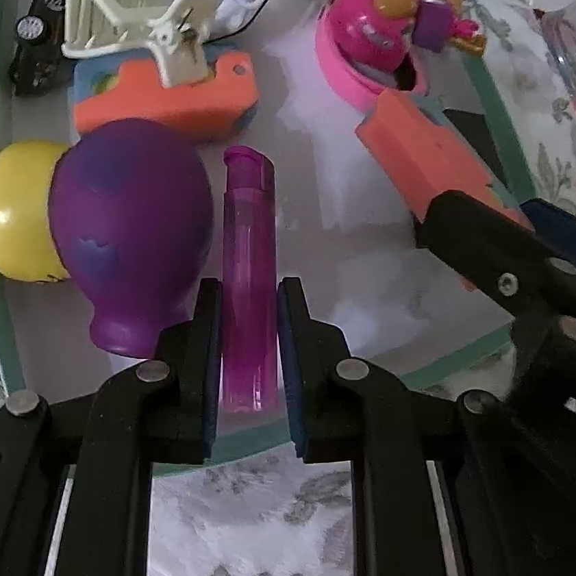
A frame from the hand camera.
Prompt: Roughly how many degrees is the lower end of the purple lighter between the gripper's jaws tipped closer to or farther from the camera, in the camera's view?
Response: 6 degrees closer to the camera.

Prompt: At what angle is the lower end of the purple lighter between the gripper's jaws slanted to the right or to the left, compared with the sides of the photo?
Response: 0 degrees.

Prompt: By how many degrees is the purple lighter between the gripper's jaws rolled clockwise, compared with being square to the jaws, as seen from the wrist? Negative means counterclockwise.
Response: 1

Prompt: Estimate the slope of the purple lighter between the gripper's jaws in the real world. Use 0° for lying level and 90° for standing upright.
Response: 0 degrees.

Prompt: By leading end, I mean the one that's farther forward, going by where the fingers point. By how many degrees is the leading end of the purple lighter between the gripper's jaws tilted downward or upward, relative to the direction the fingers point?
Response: 56 degrees upward.

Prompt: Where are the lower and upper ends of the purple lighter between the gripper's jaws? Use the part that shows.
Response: (248,412) and (250,146)

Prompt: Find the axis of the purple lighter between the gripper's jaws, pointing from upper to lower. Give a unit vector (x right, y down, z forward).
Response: [0.01, 1.00, -0.08]

